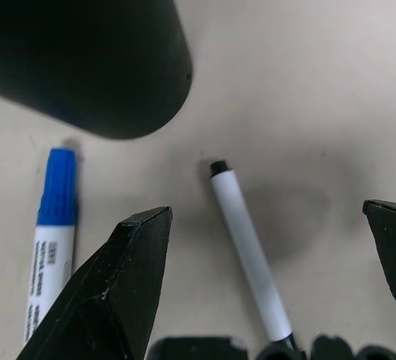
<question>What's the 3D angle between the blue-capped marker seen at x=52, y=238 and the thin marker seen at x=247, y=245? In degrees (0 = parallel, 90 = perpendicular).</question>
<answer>23°</answer>
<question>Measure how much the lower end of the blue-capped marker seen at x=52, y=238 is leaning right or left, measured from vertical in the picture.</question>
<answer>left by 9°</answer>
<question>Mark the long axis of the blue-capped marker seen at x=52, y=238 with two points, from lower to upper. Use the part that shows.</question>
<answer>x=36, y=341 and x=66, y=148</answer>
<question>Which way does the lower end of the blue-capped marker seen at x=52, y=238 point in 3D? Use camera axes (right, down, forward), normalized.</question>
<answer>[-0.08, 0.98, -0.15]</answer>
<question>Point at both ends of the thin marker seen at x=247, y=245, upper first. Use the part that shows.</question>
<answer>x=217, y=161 and x=281, y=339</answer>
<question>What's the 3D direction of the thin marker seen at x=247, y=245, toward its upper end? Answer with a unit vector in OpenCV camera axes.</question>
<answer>[-0.31, -0.93, 0.20]</answer>
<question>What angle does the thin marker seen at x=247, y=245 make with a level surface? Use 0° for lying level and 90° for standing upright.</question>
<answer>0°</answer>
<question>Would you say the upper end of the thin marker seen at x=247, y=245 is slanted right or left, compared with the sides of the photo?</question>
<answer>left</answer>
